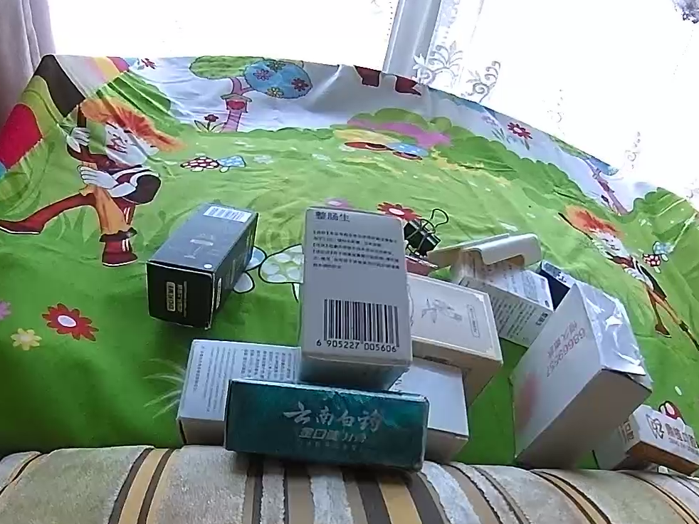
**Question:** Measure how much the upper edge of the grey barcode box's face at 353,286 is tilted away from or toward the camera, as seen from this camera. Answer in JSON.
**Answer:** {"direction": "away", "degrees": 31}

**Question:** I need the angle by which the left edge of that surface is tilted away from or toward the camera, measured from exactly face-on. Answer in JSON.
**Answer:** {"direction": "toward", "degrees": 12}

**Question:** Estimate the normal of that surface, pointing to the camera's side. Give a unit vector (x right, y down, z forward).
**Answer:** (0.18, -0.56, -0.81)

